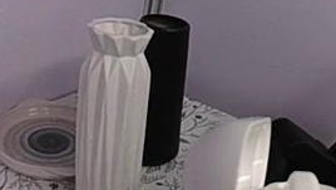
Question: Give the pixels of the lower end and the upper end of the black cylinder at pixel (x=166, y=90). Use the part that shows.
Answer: (x=161, y=166) and (x=174, y=15)

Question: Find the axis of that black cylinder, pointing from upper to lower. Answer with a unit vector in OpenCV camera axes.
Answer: [-0.08, 0.91, 0.40]

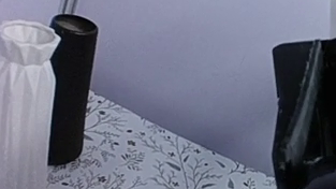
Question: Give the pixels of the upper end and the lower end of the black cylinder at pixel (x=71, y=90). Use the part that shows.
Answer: (x=81, y=16) and (x=67, y=165)

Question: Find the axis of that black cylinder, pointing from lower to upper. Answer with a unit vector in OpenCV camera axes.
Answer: [0.20, -0.89, -0.40]

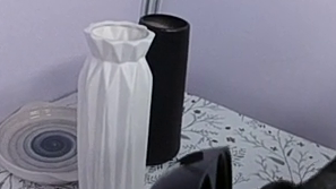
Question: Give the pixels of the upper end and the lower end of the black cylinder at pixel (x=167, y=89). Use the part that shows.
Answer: (x=172, y=14) and (x=165, y=165)

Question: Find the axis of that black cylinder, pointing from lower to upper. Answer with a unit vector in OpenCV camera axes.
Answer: [0.04, -0.90, -0.43]

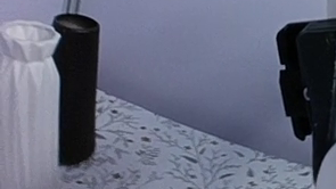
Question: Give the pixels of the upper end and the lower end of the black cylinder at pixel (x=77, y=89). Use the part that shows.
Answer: (x=82, y=14) and (x=78, y=164)

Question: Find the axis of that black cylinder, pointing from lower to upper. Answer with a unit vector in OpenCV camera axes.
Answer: [0.12, -0.91, -0.41]

